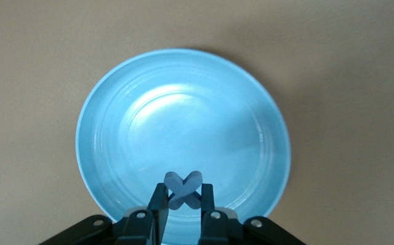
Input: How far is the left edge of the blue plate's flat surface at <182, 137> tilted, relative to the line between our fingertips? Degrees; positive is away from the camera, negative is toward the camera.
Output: 6
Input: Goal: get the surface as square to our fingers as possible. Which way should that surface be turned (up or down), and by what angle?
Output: Turn it 10 degrees up
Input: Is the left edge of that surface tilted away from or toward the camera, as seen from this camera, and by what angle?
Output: 10 degrees away
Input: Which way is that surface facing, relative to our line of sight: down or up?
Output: Down
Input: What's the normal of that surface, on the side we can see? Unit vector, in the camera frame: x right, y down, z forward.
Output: [-0.10, 0.28, -0.95]
